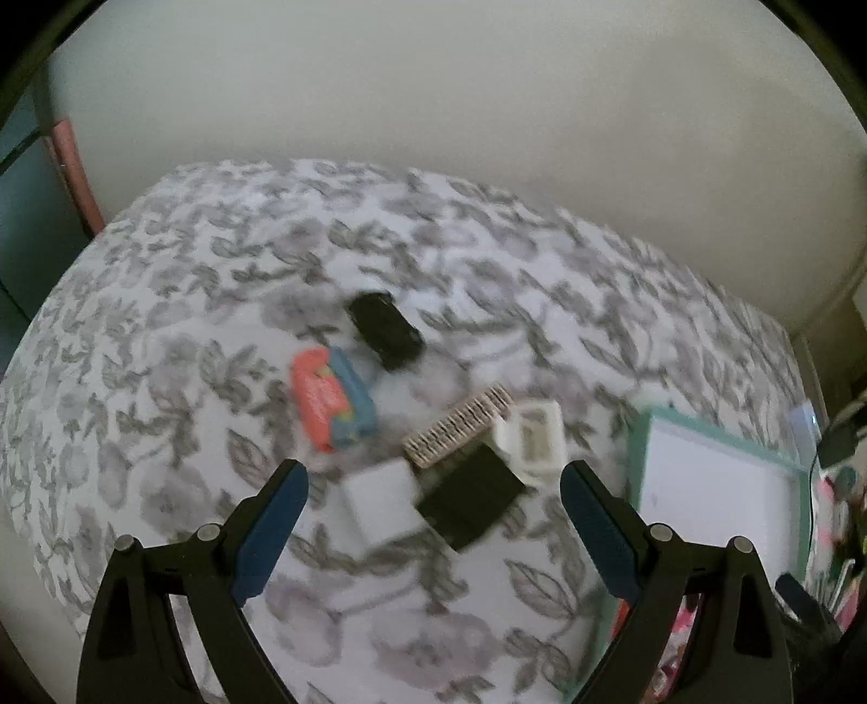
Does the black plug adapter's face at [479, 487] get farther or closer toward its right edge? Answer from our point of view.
farther

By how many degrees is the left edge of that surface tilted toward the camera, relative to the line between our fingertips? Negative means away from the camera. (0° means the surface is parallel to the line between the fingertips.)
25

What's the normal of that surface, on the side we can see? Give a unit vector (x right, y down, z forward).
(0.43, -0.70, -0.56)

